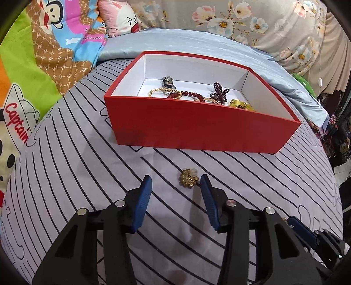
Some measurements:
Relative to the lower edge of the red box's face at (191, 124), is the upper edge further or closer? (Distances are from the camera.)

closer

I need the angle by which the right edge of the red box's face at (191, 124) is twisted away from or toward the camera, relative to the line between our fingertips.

1 degree toward

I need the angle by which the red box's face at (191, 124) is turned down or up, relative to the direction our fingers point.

37 degrees down

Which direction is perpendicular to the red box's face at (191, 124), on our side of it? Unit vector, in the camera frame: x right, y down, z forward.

[-0.01, 0.79, -0.61]

